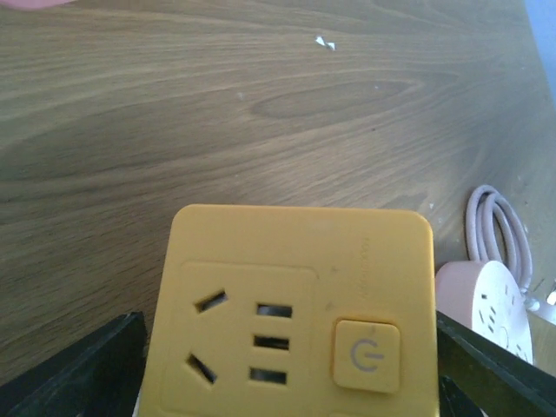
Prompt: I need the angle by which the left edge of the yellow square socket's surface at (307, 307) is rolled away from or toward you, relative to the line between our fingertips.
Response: away from me by 3°

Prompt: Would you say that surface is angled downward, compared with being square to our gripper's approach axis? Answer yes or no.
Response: no

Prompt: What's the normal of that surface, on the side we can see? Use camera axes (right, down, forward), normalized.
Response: x=-0.06, y=-0.29, z=-0.95

